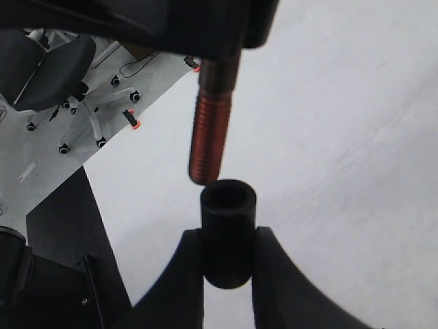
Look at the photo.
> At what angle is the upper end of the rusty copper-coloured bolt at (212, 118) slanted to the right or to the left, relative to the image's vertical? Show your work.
Ends: upper (221, 48); lower (203, 185)
Result: Right by 8°
